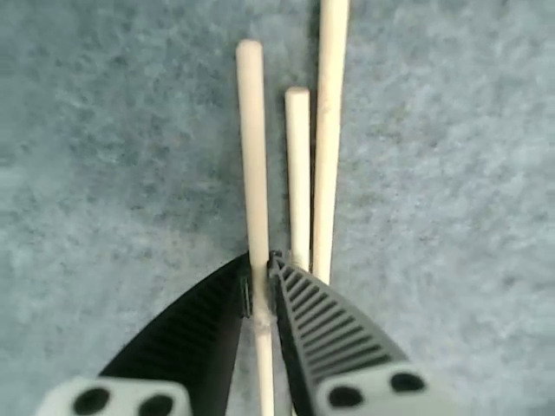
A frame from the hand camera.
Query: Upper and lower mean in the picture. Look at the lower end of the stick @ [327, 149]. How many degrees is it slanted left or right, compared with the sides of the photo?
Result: 2 degrees left
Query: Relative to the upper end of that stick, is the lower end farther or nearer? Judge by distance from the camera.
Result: farther
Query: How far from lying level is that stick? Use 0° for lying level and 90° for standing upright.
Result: 0 degrees
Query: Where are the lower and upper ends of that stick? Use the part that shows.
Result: [321, 283] and [334, 0]
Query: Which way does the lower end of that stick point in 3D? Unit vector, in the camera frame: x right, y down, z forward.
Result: (0.04, 0.81, 0.59)
